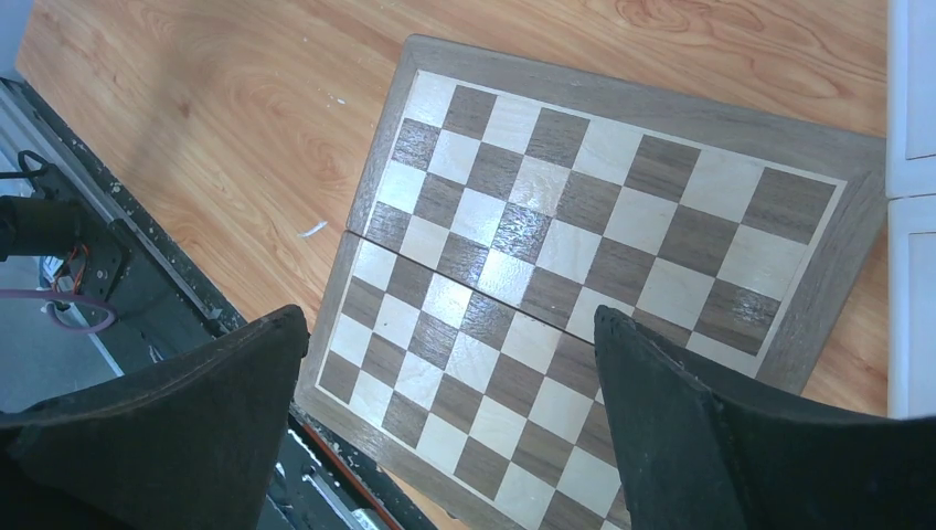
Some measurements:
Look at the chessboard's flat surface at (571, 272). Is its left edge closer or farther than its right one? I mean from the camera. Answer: farther
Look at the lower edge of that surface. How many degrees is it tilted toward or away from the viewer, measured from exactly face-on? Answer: away by 1 deg
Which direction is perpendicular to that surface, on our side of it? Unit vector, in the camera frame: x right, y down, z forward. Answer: [-0.42, 0.00, -0.91]
